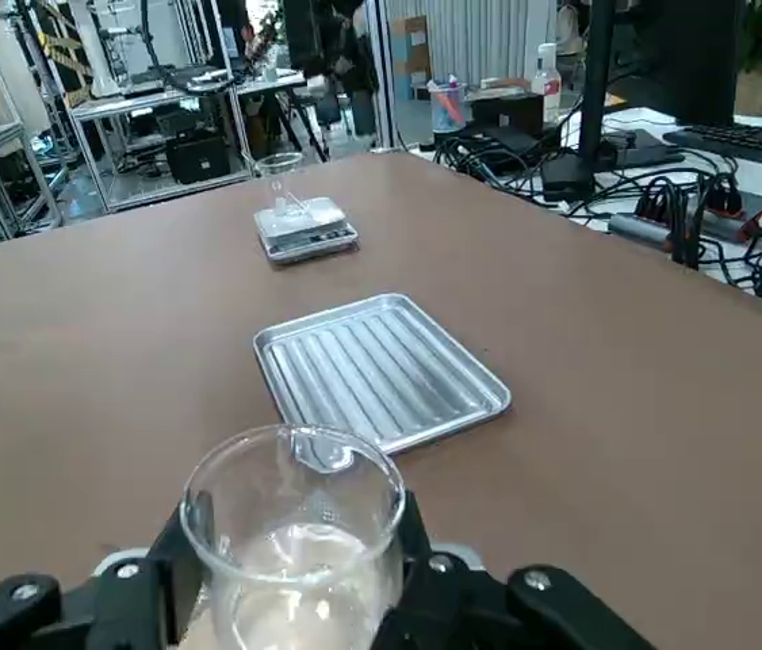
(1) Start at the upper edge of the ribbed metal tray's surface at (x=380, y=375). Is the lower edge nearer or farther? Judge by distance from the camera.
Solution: Nearer
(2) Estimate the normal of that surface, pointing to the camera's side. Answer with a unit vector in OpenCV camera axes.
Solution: (-0.11, -0.85, -0.51)
